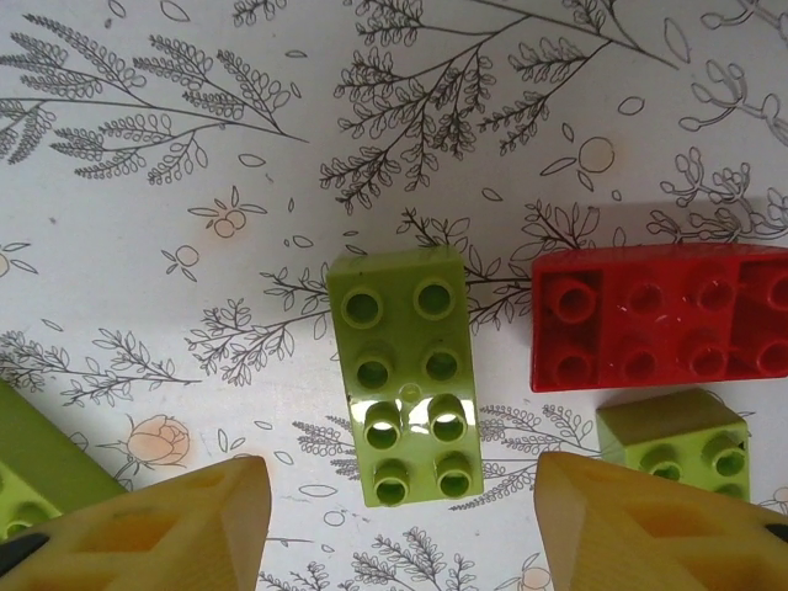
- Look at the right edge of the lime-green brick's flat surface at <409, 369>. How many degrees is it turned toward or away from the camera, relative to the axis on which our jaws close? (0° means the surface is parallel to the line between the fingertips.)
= 0 deg
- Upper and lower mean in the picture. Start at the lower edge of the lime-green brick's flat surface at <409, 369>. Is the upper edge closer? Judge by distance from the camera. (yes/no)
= yes
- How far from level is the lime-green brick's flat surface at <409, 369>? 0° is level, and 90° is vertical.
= 2 deg
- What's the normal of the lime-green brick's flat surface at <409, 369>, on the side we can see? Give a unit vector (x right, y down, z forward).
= (0.00, 0.29, -0.96)
